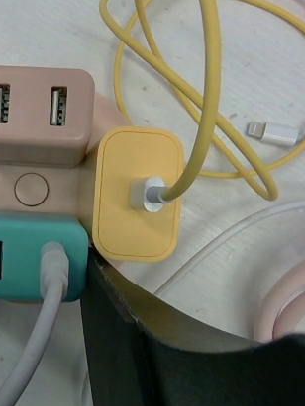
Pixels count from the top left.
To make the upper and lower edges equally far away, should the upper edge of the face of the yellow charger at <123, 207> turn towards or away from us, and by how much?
turn it away from us by 1°
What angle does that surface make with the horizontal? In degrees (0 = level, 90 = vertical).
6°
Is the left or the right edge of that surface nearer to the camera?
left
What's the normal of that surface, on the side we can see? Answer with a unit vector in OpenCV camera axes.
[0.28, 0.01, -0.96]
